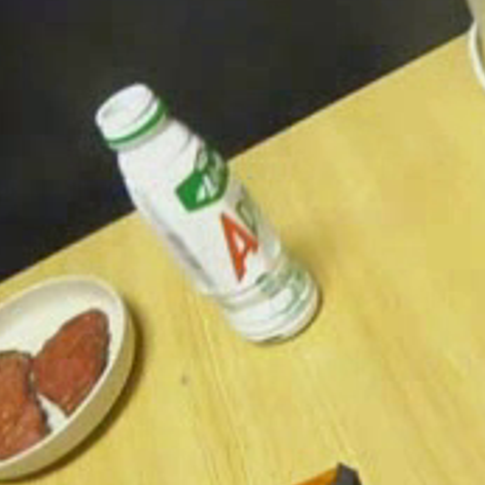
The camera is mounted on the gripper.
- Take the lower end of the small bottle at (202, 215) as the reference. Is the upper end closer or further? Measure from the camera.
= Closer
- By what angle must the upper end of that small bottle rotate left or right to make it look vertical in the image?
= Turn it right by 37 degrees
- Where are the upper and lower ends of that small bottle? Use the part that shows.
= (113, 92) and (297, 334)
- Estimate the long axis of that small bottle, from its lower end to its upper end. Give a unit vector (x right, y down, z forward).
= x=-0.51, y=-0.74, z=-0.44
